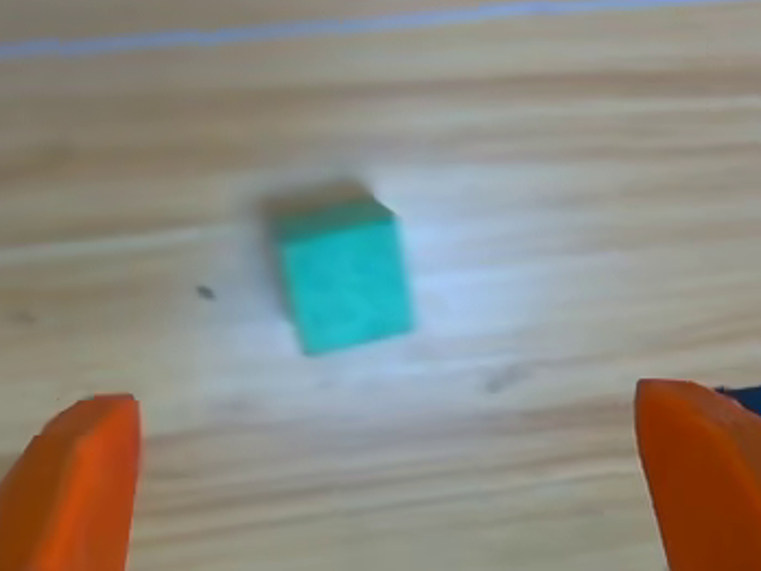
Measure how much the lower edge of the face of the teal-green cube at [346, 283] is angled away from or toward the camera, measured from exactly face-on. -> Away from the camera by 13 degrees
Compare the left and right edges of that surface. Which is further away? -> The right edge
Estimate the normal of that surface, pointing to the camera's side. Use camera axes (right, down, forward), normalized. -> [0.18, 0.22, -0.96]
